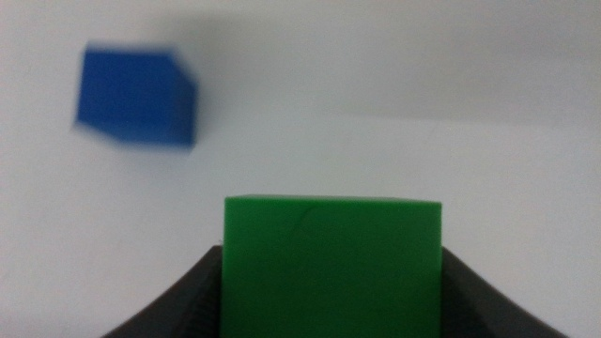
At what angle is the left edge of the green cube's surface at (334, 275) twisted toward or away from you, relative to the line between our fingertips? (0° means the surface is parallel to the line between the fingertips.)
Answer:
1 deg toward
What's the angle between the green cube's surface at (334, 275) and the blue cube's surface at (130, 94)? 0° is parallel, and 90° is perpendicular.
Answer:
3 deg
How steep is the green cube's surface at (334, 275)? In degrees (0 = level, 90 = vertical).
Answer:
3 deg
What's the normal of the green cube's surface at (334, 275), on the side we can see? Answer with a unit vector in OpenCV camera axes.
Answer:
(0.01, -0.08, -1.00)
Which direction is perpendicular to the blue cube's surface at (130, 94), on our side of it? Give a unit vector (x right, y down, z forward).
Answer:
(-0.01, -0.13, -0.99)
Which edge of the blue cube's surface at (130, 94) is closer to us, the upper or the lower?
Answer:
Lower
